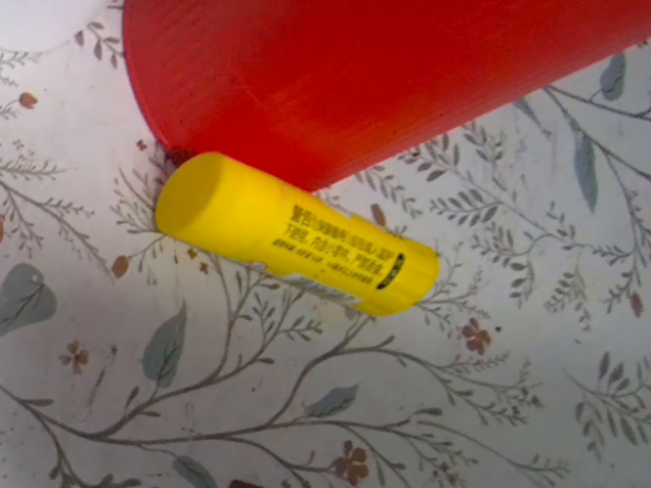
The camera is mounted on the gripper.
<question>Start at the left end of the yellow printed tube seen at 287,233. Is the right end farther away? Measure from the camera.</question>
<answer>yes</answer>
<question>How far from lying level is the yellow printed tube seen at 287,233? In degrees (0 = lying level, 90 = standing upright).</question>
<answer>1 degree</answer>
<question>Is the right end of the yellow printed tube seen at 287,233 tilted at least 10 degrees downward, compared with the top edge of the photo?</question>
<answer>yes</answer>
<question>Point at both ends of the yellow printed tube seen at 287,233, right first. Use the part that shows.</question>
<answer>425,296 and 168,179</answer>
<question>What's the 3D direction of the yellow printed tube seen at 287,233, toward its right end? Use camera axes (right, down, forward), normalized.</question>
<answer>[0.59, 0.38, 0.71]</answer>
